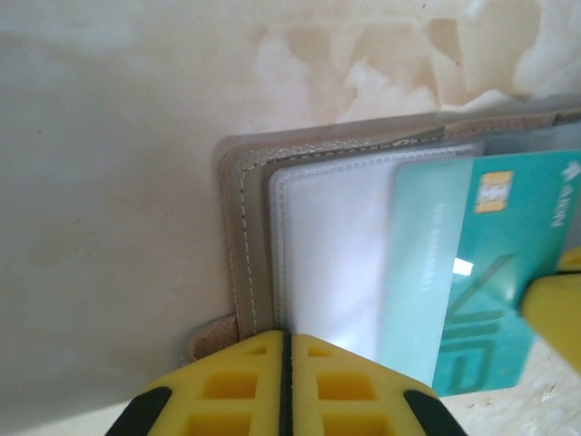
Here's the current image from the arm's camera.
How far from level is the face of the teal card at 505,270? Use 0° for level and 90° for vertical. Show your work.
Normal (right, down, forward): [0.14, 0.40, -0.91]
Up: [0.43, 0.36, -0.83]
Result: 17°
